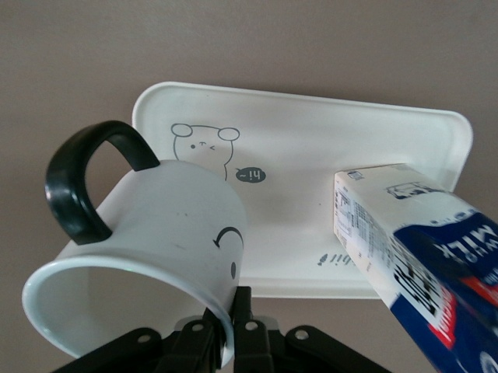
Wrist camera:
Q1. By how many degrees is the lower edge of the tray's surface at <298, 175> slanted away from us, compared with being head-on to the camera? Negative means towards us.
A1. 23

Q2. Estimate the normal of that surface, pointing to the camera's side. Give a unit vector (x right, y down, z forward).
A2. [0.07, 0.41, -0.91]

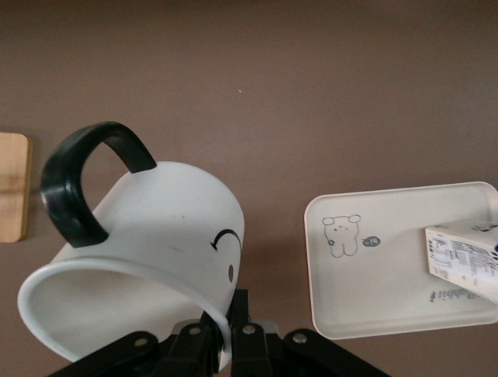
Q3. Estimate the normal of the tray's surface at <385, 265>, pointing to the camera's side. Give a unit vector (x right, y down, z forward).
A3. [0.03, -0.01, -1.00]

